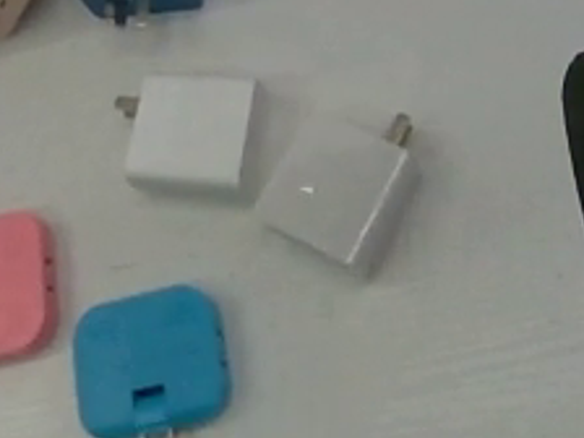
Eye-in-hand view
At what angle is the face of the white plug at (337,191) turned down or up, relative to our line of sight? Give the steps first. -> Normal (right, down, forward): (-0.19, -0.24, -0.95)
Result: up by 16 degrees
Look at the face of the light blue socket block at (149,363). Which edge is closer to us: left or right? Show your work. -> Normal (right, down, forward): (-0.22, -0.23, -0.95)
Result: the right edge
